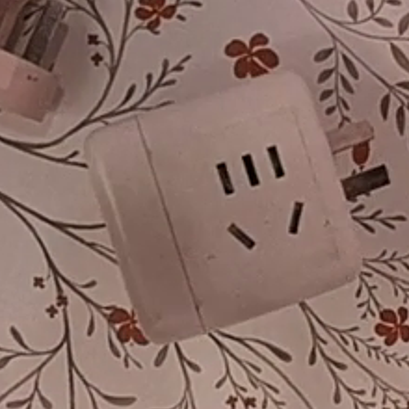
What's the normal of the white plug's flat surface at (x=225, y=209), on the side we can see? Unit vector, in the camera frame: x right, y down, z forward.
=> x=0.06, y=0.05, z=-1.00
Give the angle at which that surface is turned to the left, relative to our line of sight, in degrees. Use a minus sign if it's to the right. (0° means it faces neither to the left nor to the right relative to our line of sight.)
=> -5
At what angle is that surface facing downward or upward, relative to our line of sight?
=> 3° down
